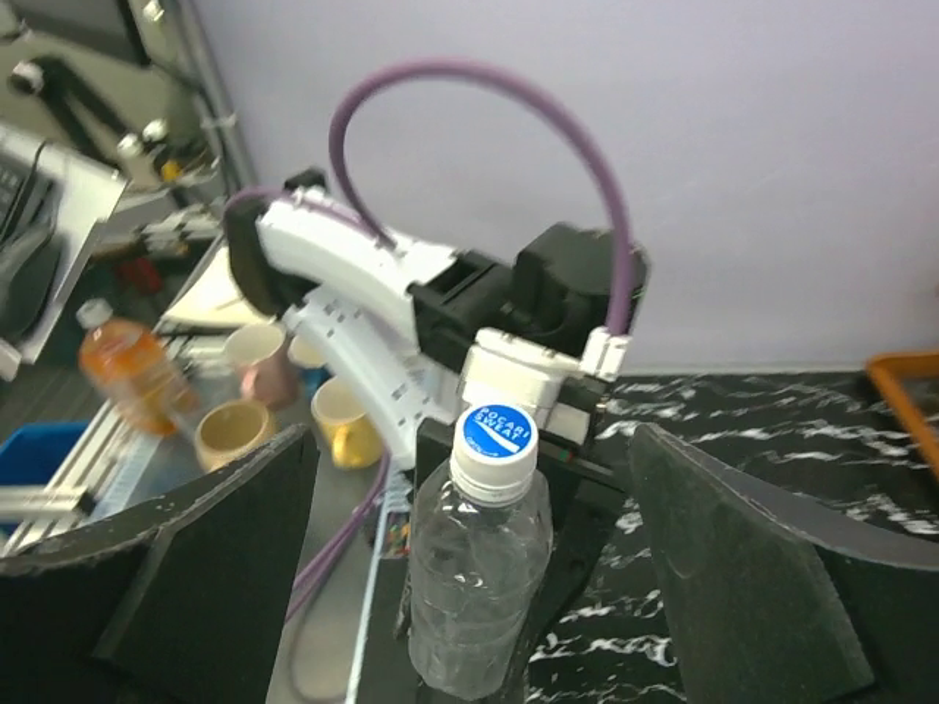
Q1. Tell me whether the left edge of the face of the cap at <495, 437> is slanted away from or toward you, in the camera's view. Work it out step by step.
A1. Normal (right, down, forward): (0.09, -0.69, -0.72)
Result: Toward.

